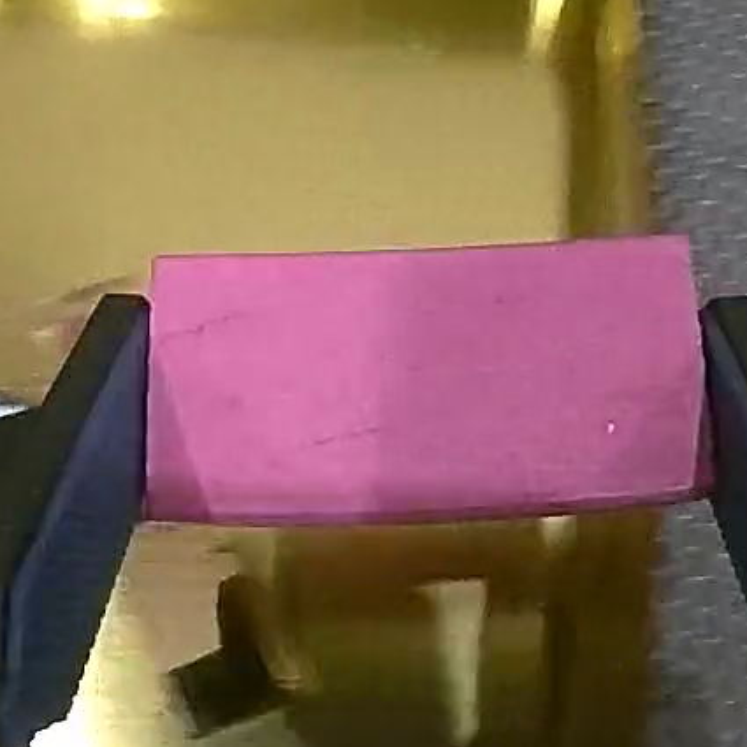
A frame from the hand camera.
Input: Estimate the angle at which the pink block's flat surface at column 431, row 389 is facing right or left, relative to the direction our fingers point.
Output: 0°
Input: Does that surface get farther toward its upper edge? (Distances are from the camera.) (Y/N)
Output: Y
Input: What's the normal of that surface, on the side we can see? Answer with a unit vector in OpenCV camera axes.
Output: (-0.04, -0.16, -0.99)
